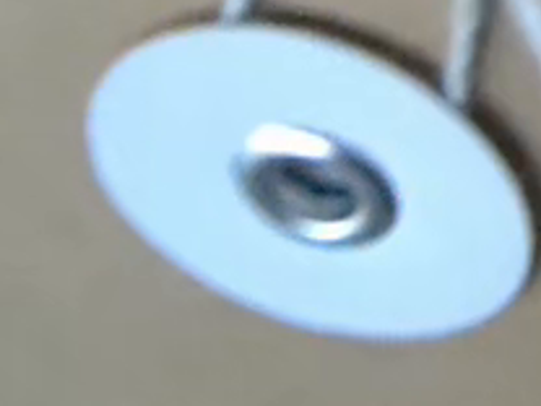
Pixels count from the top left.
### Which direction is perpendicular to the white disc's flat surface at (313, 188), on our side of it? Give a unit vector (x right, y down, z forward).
x=-0.42, y=0.78, z=-0.47

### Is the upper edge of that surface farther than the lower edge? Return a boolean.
false

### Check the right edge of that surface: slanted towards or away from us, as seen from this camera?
towards us

